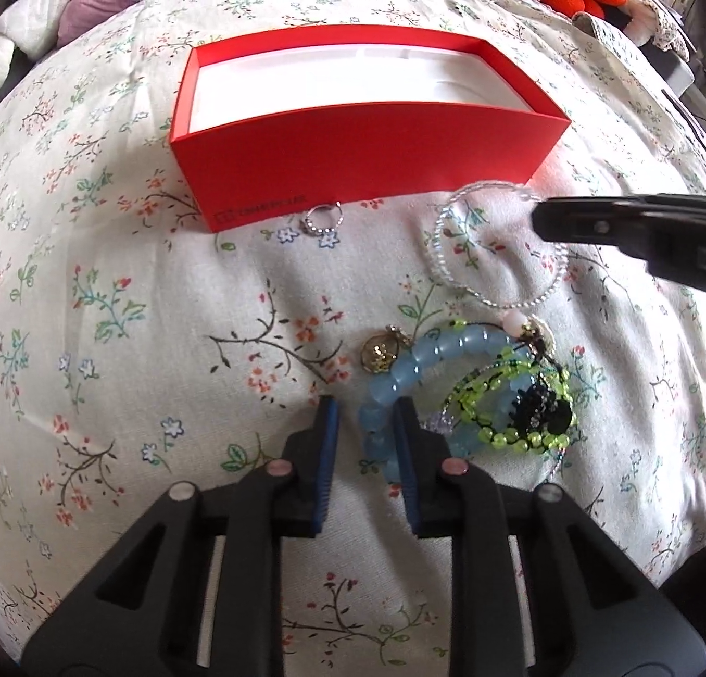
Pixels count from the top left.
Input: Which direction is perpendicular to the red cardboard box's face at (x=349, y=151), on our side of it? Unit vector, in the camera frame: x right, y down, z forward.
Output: x=0.28, y=0.92, z=-0.26
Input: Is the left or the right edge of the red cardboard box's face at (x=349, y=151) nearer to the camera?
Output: the left edge
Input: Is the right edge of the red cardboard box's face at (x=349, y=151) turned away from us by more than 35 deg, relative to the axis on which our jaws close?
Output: no
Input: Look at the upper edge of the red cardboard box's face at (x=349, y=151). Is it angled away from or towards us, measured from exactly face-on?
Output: towards us
